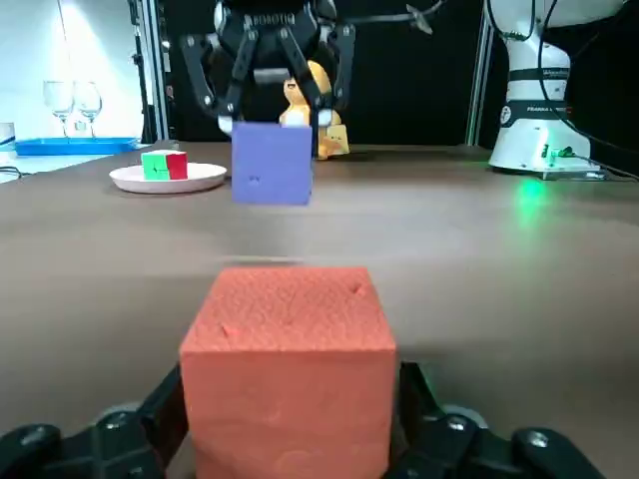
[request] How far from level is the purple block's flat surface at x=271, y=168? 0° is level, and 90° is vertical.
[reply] 90 degrees
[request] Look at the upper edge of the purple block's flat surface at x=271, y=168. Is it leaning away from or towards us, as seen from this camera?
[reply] towards us
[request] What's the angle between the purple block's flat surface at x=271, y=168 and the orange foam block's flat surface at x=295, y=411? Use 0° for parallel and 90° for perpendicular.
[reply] 7 degrees
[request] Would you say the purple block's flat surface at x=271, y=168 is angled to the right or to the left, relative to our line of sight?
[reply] to the left
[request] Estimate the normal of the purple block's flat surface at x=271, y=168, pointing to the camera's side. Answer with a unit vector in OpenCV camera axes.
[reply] x=-0.08, y=0.31, z=-0.95
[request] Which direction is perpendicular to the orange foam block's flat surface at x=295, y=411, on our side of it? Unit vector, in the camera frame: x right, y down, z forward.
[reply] x=0.03, y=0.25, z=-0.97
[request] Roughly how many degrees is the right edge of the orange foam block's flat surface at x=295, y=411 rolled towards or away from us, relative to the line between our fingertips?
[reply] 3 degrees away from us
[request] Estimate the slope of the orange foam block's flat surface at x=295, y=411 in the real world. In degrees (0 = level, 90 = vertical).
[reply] 86 degrees
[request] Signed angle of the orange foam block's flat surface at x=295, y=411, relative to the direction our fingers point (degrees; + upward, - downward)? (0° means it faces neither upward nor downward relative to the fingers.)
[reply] -8
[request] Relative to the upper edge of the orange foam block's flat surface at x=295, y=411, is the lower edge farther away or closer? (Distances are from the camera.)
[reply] farther away
